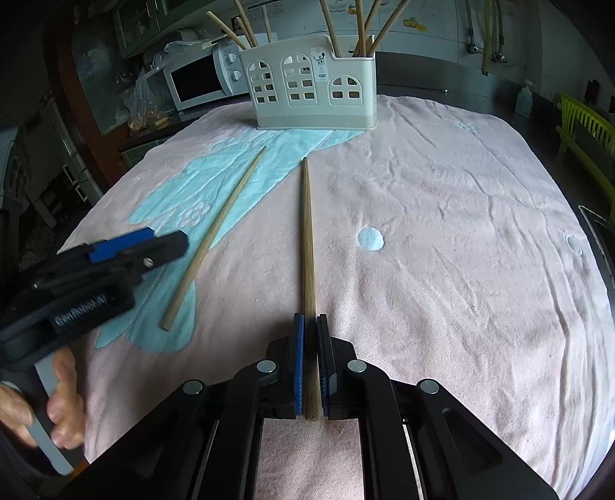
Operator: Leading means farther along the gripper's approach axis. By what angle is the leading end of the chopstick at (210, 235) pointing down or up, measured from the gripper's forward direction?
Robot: Up by 39°
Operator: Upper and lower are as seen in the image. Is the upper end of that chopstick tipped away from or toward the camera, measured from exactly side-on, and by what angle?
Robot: Away from the camera by 40°
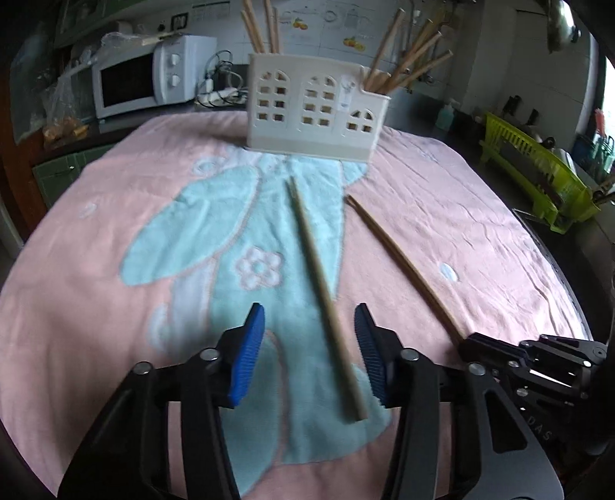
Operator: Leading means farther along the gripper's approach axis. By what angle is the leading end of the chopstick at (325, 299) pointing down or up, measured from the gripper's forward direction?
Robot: Up by 33°
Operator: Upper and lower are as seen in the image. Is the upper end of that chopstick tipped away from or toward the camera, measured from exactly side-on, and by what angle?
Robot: Away from the camera by 38°
